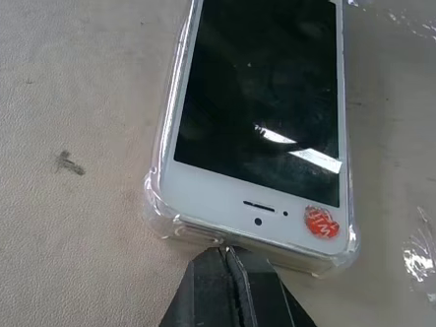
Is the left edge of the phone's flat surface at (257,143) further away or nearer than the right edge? Nearer.
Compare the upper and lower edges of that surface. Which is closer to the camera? Lower.
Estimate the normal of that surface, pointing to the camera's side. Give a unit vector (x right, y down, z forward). (0.29, -0.52, -0.80)
